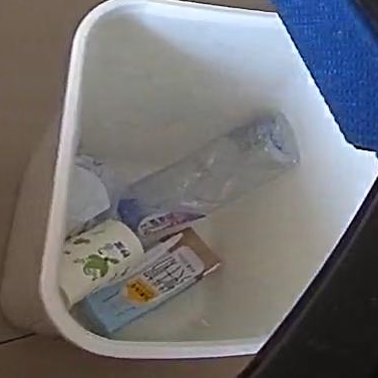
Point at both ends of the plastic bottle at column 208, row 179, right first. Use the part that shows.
column 291, row 126 and column 122, row 225
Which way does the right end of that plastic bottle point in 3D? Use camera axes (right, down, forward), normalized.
(0.78, -0.46, -0.43)
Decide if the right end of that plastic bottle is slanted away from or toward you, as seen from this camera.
Toward
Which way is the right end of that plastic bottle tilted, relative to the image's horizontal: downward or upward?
Up
